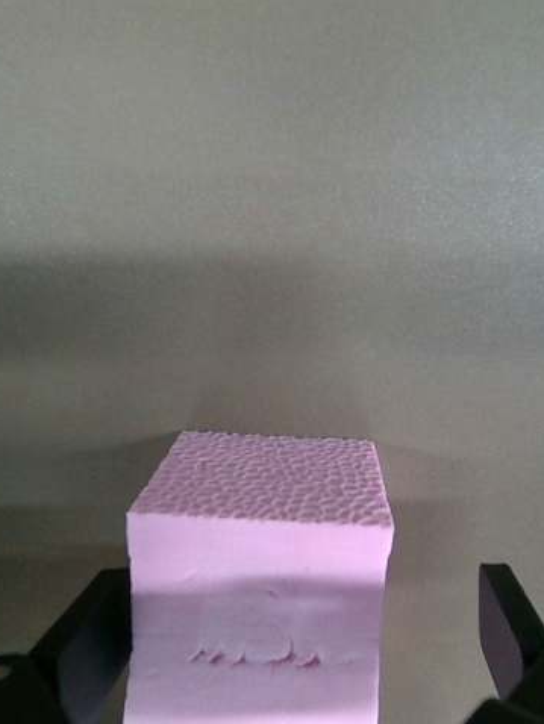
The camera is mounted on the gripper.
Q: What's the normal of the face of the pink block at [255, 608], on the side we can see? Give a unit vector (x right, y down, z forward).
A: (-0.09, 0.17, -0.98)
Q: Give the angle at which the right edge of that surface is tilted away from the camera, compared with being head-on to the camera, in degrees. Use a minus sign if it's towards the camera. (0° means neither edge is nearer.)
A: -7
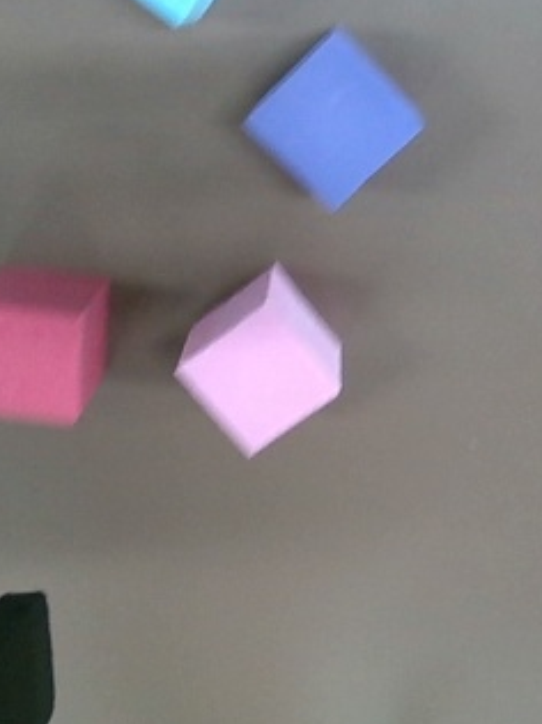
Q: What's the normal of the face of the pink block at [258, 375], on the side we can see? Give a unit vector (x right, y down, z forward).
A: (-0.08, 0.38, -0.92)
